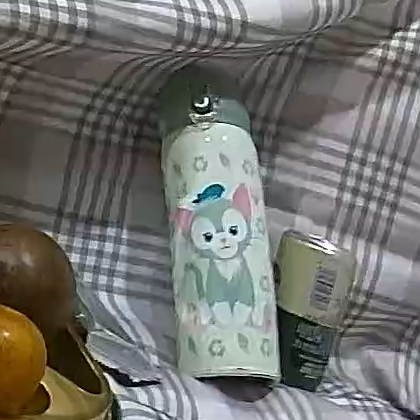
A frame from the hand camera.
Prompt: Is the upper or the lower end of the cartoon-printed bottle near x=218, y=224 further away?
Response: The upper end.

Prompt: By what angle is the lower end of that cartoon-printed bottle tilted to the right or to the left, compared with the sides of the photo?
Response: To the right by 6°.

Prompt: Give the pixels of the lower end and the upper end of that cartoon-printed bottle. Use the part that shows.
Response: x=227, y=381 and x=194, y=68

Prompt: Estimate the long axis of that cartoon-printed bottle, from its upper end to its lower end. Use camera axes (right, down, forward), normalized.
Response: [0.07, 0.94, -0.34]

